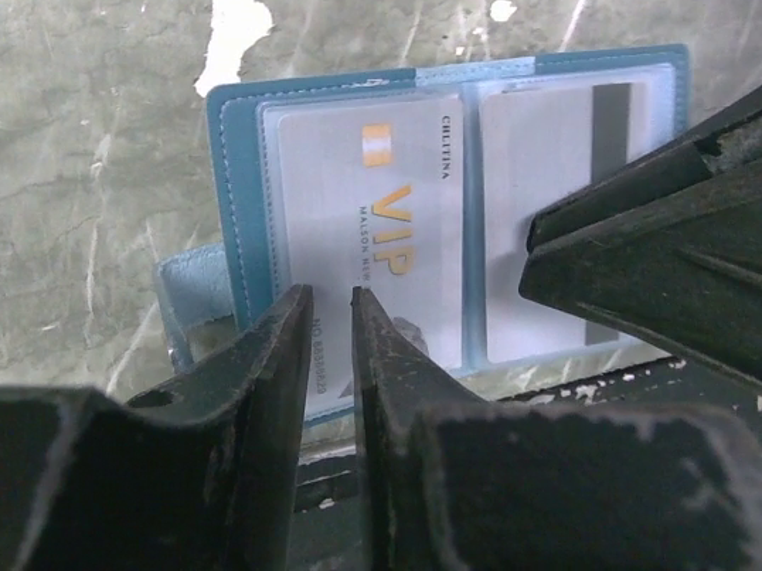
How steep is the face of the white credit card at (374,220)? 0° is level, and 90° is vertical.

2 deg.

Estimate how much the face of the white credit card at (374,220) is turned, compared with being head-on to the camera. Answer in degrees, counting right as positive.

24

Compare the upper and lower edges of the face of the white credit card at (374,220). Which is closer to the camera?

Upper.

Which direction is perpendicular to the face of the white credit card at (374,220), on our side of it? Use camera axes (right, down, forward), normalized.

x=0.41, y=0.34, z=-0.85

